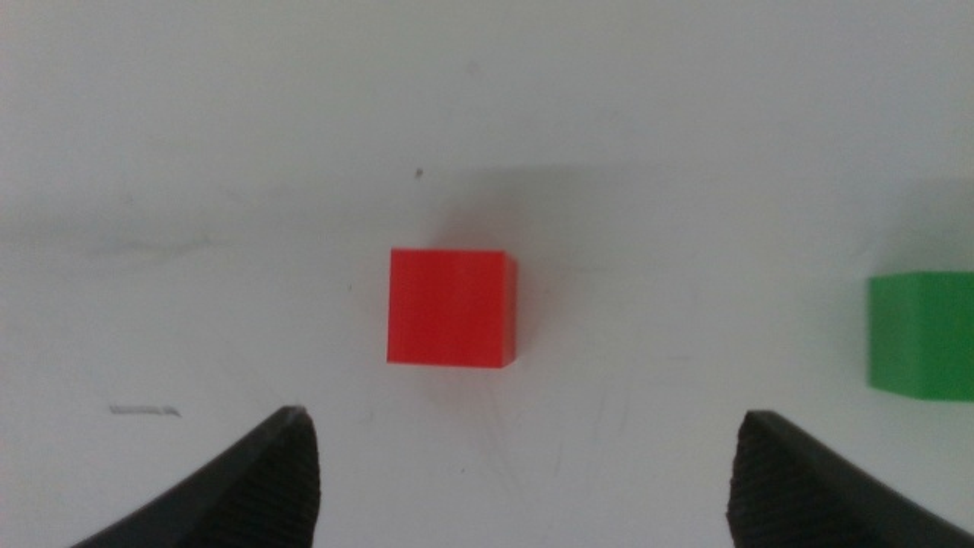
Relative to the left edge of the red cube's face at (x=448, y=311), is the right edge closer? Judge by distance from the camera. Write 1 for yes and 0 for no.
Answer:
1
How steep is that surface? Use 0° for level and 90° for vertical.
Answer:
0°
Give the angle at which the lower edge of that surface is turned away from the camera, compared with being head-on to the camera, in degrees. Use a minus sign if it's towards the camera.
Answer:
-2
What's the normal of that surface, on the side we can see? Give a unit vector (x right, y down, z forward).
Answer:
[-0.12, -0.08, -0.99]
